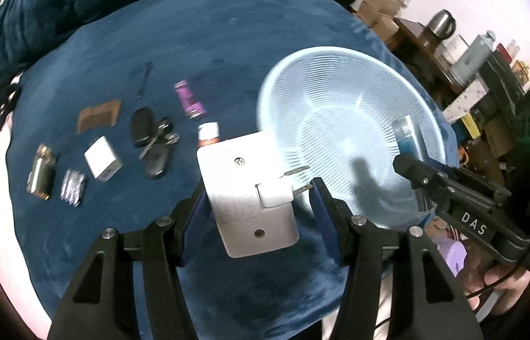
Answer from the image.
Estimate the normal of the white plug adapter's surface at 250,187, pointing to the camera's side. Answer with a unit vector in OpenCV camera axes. [0.08, -0.02, -1.00]
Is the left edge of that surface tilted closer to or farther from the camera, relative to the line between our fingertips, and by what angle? Closer by 3°
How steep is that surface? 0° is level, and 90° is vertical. 18°
